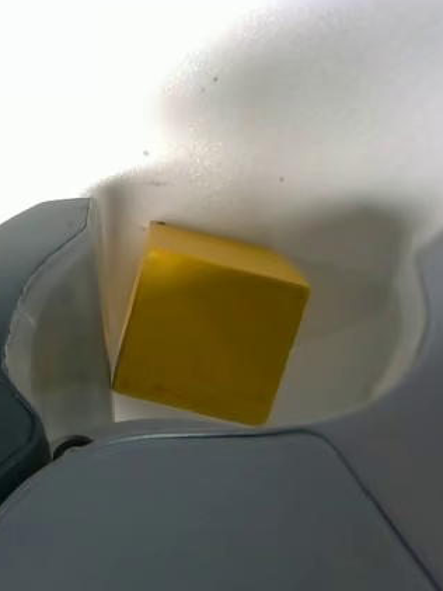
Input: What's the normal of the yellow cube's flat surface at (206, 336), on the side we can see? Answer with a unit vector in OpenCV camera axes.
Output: [0.13, 0.20, -0.97]
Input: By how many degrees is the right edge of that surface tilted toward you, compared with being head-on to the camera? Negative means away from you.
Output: -6
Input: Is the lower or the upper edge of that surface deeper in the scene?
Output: Lower
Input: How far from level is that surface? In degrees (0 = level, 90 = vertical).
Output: 5°
